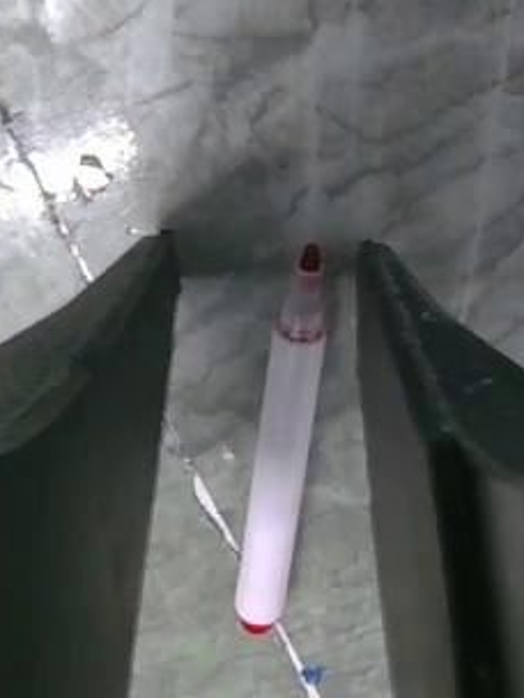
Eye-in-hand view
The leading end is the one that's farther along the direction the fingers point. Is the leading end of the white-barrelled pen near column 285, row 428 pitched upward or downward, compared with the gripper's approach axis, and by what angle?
61 degrees upward

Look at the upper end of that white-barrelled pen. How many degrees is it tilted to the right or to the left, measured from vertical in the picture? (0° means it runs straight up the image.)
9 degrees to the right

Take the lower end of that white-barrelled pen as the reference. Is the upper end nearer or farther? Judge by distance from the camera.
Nearer

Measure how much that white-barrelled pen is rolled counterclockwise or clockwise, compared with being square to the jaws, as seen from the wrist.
8 degrees clockwise

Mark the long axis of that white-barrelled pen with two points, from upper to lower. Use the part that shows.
column 313, row 244 and column 254, row 634

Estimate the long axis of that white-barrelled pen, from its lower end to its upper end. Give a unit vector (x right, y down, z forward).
(0.11, -0.82, -0.56)

